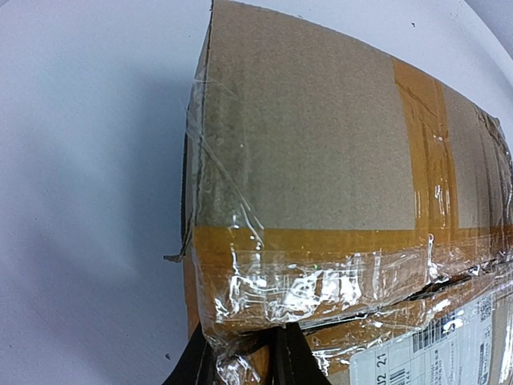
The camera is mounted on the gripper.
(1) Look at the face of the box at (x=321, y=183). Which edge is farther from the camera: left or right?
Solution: the right edge
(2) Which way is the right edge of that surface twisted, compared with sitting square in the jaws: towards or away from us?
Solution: away from us
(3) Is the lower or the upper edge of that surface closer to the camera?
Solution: the lower edge
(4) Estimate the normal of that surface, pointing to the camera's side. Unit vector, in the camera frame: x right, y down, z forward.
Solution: [0.36, -0.17, -0.92]
